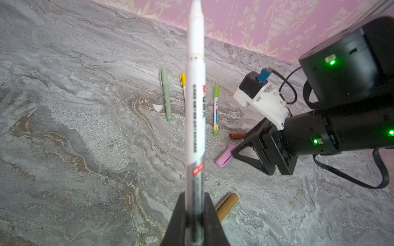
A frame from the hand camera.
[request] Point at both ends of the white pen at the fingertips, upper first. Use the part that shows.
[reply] (x=197, y=0) and (x=193, y=245)
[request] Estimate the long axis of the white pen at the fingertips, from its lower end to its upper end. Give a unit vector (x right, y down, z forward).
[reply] (0.02, -0.99, -0.11)
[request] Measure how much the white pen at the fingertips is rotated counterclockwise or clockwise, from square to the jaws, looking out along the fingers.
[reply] 1 deg clockwise.
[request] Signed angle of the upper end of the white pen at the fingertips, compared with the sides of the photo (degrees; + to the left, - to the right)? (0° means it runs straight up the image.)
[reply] -1
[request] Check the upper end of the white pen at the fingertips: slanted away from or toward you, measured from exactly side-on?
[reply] Toward me.
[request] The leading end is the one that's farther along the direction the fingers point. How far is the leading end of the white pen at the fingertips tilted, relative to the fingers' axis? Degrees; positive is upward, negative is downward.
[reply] 69
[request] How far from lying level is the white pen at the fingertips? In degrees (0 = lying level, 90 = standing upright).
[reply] 36 deg.
